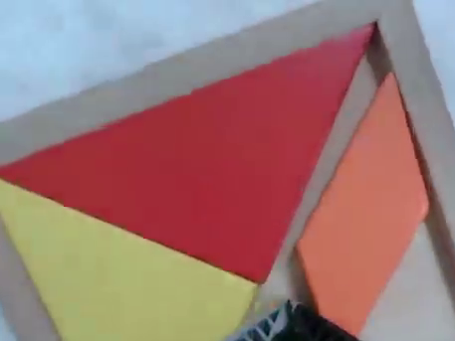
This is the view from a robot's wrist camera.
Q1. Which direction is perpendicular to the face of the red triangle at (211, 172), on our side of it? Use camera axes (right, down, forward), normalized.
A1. (-0.12, -0.06, -0.99)

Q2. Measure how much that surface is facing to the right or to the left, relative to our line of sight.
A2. 9 deg to the left

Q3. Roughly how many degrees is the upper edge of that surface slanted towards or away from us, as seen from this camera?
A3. 3 deg away from us

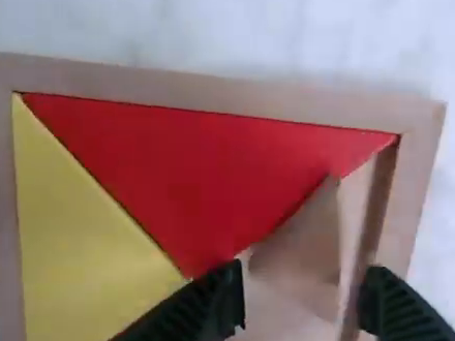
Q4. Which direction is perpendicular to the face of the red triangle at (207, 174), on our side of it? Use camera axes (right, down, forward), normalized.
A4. (-0.14, 0.30, -0.94)

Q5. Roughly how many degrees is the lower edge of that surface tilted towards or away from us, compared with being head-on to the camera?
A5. 18 deg away from us

